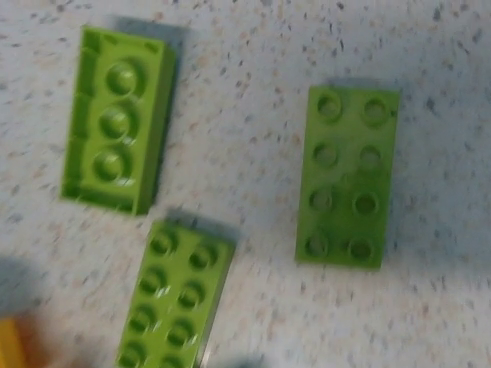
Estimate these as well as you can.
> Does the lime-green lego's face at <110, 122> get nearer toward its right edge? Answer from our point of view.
yes
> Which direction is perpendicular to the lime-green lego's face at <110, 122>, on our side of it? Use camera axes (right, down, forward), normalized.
[-0.21, 0.02, -0.98]
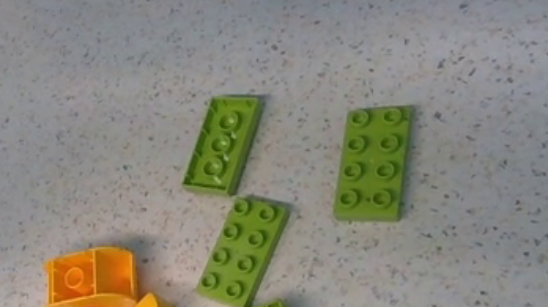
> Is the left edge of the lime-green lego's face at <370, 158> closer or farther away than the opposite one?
farther away
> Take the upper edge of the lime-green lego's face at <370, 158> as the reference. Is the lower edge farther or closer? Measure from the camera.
closer
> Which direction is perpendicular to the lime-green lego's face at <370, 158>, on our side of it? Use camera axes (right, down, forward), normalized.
[-0.26, -0.44, -0.86]
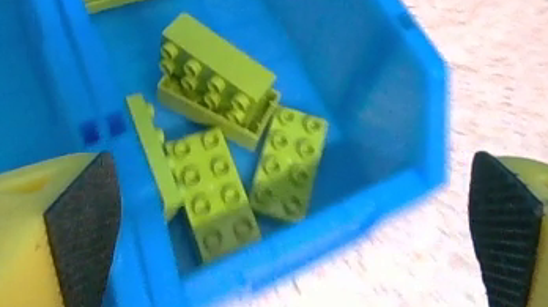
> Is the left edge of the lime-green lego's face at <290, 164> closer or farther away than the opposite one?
closer
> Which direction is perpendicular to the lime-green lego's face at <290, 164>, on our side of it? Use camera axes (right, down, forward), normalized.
[0.16, -0.34, -0.93]
